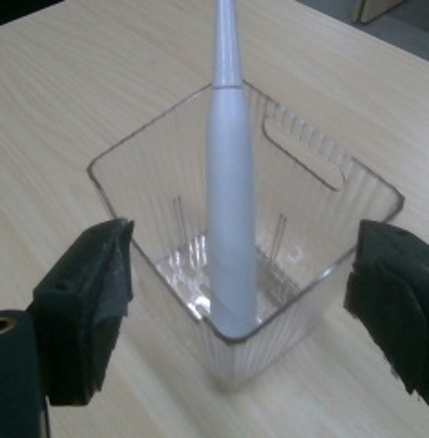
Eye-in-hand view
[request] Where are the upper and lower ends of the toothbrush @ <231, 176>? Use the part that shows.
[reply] <226, 0> and <235, 338>
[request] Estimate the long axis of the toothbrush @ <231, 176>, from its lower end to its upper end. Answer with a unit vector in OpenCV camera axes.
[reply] [-0.03, -1.00, -0.09]
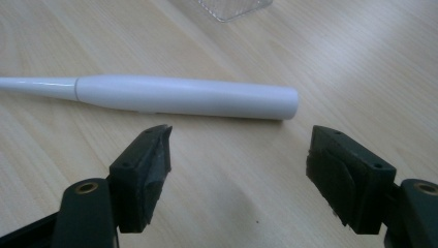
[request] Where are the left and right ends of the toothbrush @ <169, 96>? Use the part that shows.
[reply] <0, 83> and <297, 105>
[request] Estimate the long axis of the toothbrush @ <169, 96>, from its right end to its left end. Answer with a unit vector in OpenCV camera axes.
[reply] [-0.99, -0.06, -0.15]
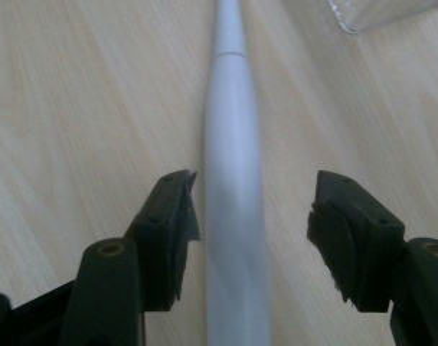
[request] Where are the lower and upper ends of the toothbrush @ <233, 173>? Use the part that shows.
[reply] <238, 345> and <228, 0>
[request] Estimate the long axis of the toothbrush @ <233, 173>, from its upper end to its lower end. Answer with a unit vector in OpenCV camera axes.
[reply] [0.02, 0.98, -0.20]
